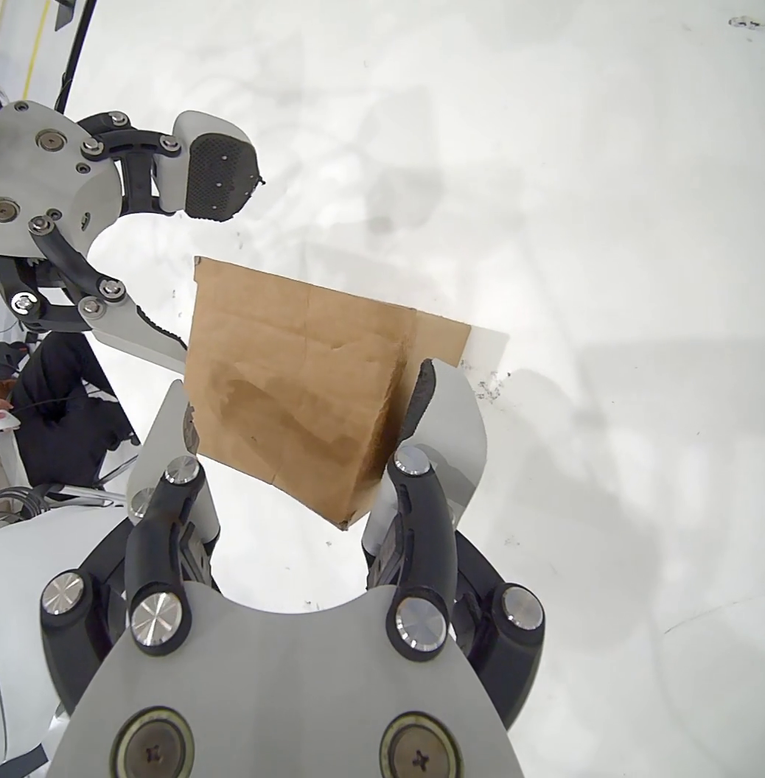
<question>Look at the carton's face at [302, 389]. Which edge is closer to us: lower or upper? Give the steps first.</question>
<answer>Normal (right, down, forward): [-0.21, 0.15, -0.96]
Result: Upper.</answer>
